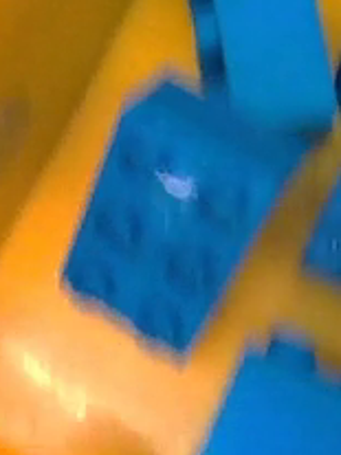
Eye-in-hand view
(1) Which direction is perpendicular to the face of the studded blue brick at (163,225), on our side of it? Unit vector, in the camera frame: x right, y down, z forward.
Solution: [-0.30, 0.46, -0.84]
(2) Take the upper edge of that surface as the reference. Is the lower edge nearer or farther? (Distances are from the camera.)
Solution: Farther
